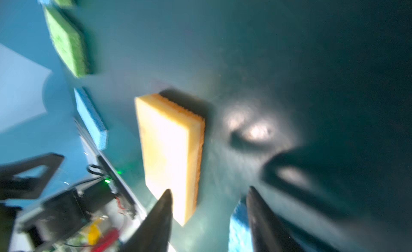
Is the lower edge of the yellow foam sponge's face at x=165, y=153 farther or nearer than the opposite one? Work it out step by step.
Normal (right, down, forward): (-0.61, 0.37, -0.70)
Result: farther
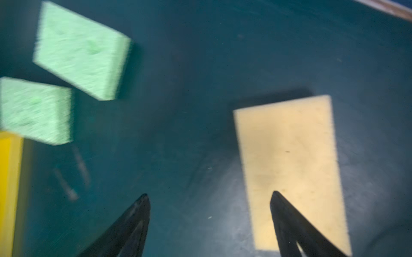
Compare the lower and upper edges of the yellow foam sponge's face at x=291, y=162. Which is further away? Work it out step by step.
Normal (right, down, forward): (-0.27, 0.14, -0.95)
Result: the lower edge
